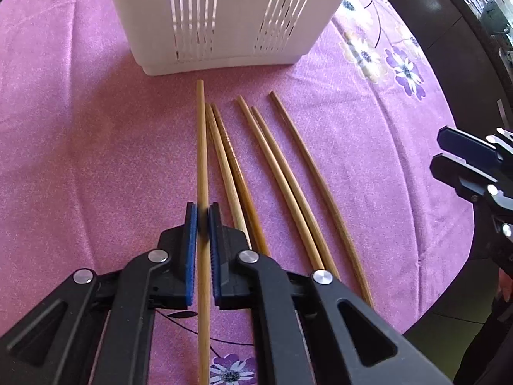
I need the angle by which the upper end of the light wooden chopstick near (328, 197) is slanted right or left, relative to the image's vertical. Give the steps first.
Ends: upper (270, 92); lower (370, 308)
Result: Left by 25°
